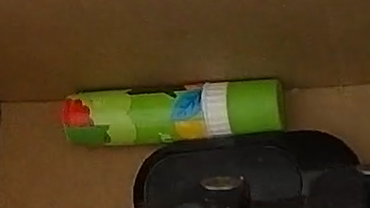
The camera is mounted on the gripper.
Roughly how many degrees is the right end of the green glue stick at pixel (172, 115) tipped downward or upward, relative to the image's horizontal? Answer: upward by 5 deg
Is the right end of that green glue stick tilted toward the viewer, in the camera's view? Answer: yes
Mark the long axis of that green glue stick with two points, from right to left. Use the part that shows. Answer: (283, 105) and (61, 123)
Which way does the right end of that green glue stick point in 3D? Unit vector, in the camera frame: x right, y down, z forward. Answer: [0.96, -0.10, -0.26]
